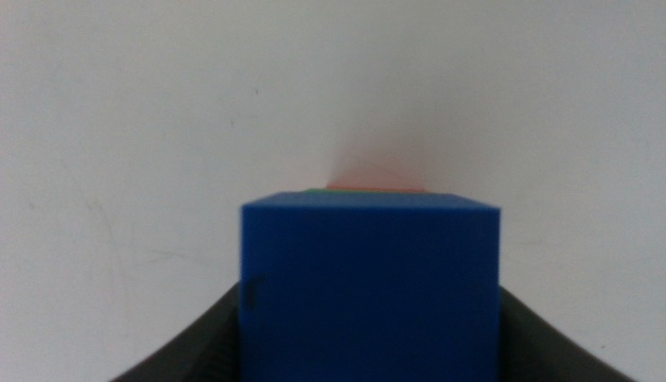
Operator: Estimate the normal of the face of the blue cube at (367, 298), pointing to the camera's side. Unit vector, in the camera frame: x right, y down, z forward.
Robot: (0.07, -0.08, -0.99)
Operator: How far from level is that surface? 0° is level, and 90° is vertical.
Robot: 10°
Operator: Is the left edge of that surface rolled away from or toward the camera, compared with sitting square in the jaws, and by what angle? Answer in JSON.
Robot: {"direction": "toward", "degrees": 5}
